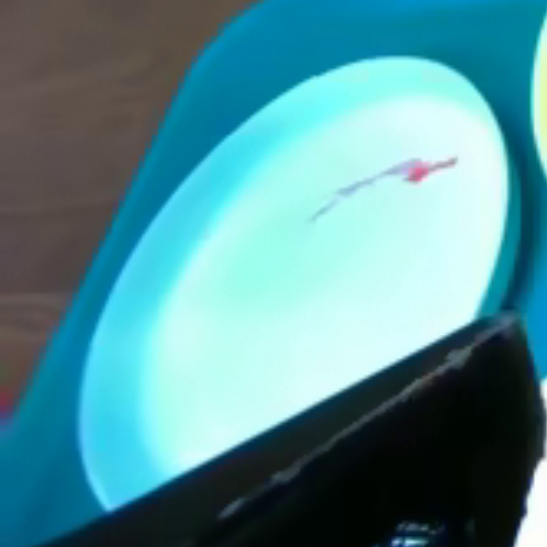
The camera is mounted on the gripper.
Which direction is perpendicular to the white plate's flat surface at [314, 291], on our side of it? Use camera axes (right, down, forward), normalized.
(-0.72, -0.33, -0.61)
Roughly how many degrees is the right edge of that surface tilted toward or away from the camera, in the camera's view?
Toward by 48°
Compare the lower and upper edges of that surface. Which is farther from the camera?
Upper
